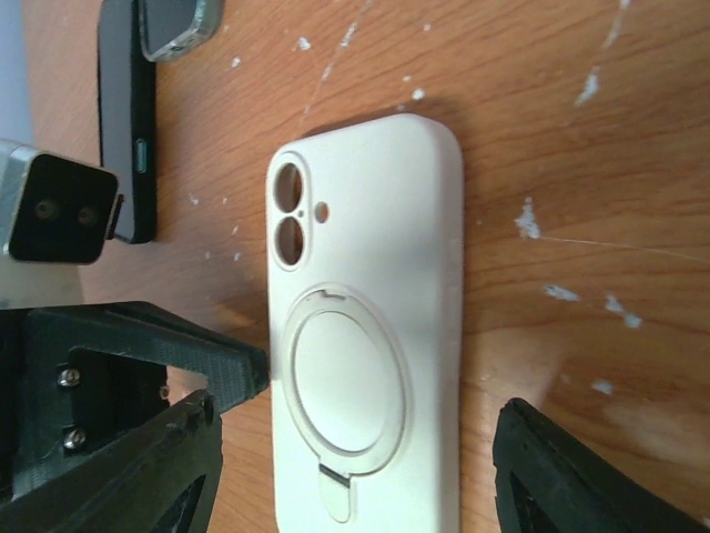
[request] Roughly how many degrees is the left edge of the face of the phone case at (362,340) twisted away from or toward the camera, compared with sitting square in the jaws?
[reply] 43° away.
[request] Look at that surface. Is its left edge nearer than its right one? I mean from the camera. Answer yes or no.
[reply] No.
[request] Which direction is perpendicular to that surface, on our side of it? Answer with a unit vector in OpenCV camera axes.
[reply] (-0.69, 0.07, -0.72)
